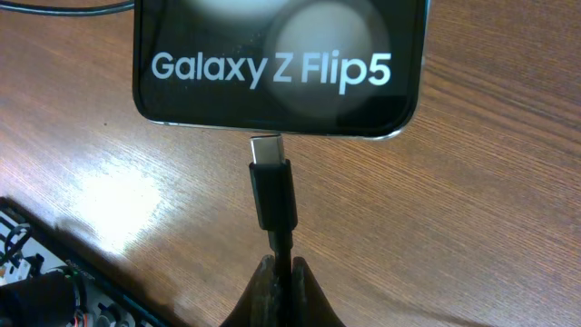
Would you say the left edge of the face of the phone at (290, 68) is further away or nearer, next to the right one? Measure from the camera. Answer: Further away
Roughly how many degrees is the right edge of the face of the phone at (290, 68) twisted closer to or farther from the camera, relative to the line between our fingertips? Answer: 13° closer
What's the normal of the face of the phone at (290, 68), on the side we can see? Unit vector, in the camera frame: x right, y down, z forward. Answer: (-0.22, 0.09, -0.97)
